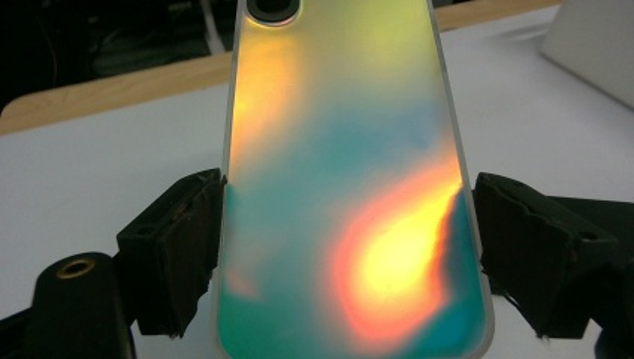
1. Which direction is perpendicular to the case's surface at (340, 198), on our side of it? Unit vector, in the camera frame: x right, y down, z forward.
x=-0.04, y=-0.20, z=-0.98
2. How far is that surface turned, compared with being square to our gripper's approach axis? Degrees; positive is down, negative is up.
-29
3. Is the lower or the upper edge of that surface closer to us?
Lower.
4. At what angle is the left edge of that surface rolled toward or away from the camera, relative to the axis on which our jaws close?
Away by 2 degrees.
